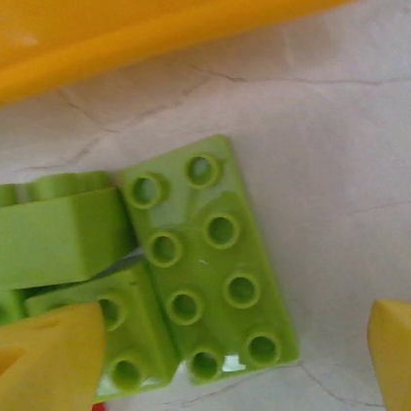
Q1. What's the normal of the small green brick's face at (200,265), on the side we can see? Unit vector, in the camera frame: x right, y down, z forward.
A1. (-0.18, 0.07, -0.98)

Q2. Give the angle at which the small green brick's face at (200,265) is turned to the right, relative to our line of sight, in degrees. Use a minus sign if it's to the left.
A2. -11

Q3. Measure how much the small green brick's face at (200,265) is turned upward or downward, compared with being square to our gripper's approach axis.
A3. 27° up

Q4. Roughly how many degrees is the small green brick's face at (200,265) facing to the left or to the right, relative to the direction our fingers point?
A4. 7° left

